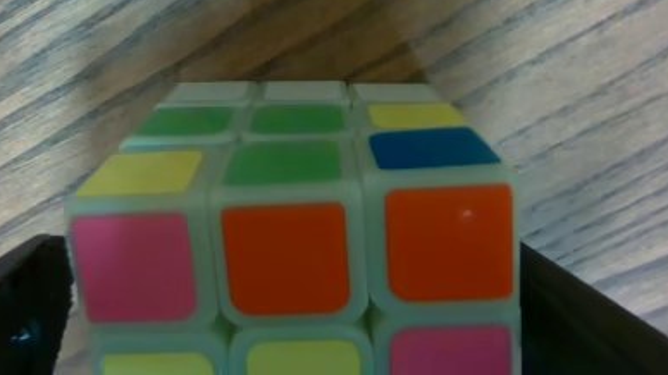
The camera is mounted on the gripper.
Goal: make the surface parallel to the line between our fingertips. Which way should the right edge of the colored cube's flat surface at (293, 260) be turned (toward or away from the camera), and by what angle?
Turn it away from the camera by 2°
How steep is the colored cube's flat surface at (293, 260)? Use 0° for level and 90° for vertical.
1°
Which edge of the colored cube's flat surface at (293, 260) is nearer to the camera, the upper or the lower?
Upper
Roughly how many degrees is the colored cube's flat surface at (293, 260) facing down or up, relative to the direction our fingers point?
Up by 14°
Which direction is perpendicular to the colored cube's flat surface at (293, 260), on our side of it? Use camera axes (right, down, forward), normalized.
x=0.07, y=0.39, z=-0.92
